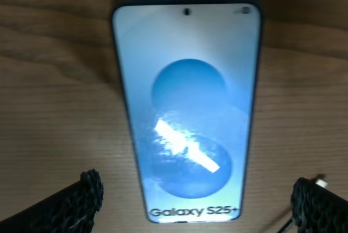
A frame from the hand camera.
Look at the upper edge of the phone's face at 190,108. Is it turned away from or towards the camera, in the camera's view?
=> towards the camera
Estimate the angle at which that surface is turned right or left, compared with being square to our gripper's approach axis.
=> right by 2 degrees
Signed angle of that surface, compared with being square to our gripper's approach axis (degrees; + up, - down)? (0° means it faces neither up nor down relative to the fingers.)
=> 0
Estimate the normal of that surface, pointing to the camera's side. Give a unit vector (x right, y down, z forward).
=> x=-0.05, y=0.44, z=-0.89
